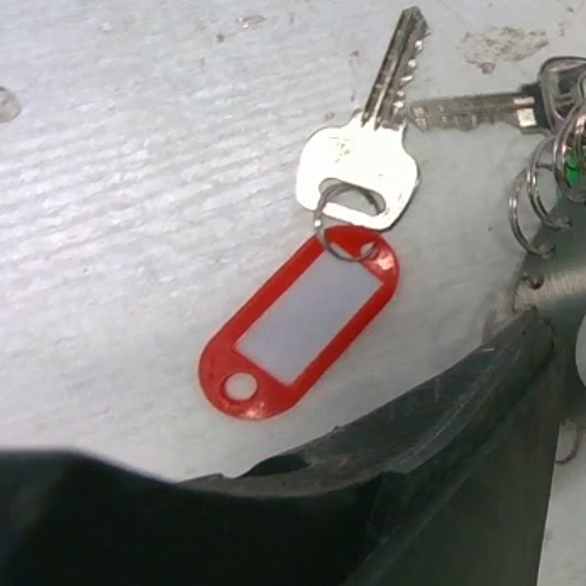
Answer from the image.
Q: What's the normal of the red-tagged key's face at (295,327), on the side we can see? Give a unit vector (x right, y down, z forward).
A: [-0.02, 0.04, -1.00]
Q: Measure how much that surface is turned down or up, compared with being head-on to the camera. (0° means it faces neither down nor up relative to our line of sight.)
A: 5 deg down
